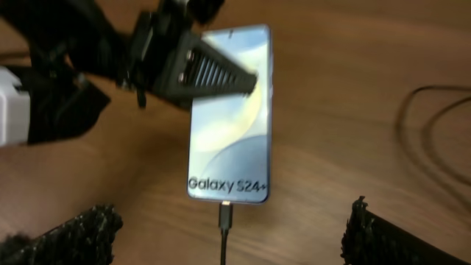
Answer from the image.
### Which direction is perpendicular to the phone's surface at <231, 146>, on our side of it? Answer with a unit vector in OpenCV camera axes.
x=-0.33, y=-0.16, z=-0.93

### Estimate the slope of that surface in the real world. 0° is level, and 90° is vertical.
18°

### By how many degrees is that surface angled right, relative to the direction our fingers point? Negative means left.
-23

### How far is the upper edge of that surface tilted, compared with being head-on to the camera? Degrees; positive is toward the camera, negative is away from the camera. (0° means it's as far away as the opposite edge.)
-7

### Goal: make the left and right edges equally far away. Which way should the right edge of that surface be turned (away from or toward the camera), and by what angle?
Turn it 20° away from the camera

